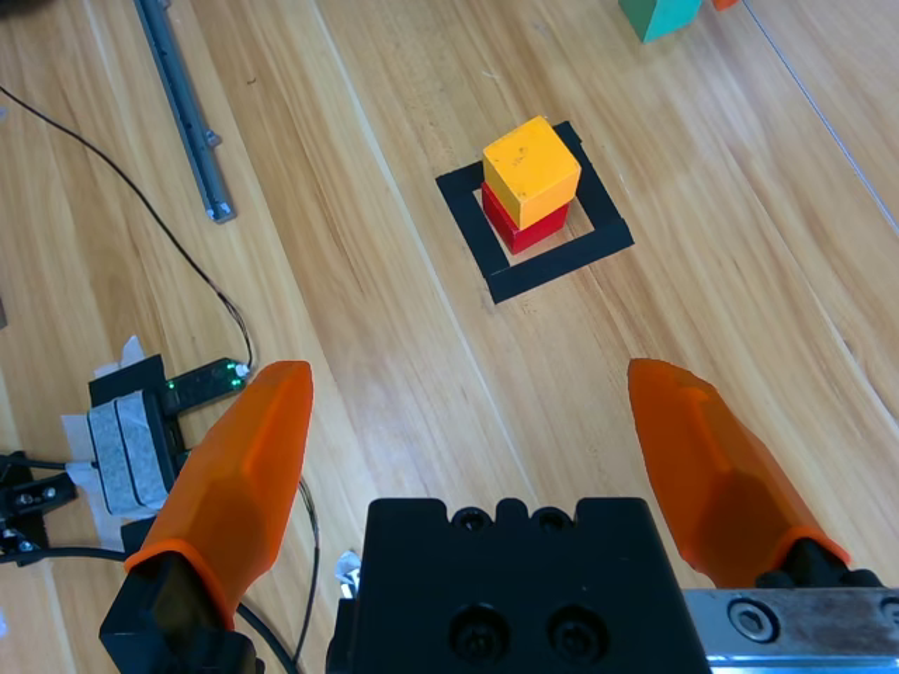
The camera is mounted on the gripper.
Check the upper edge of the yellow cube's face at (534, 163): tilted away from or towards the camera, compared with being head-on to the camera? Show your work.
Normal (right, down, forward): [-0.12, -0.17, -0.98]
Result: Away
